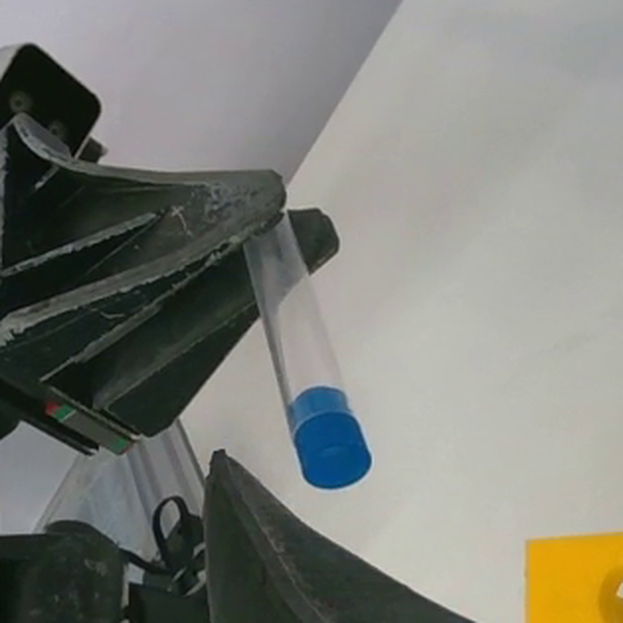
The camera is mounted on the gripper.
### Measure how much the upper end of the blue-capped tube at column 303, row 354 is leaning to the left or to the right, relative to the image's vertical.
Left by 16 degrees

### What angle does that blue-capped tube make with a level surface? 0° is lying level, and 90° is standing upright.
1 degree

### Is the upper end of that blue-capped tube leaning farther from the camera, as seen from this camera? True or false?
True

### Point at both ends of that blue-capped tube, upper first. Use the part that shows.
column 266, row 222 and column 340, row 488

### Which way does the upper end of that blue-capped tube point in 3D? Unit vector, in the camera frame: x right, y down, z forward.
x=-0.20, y=-0.64, z=0.74

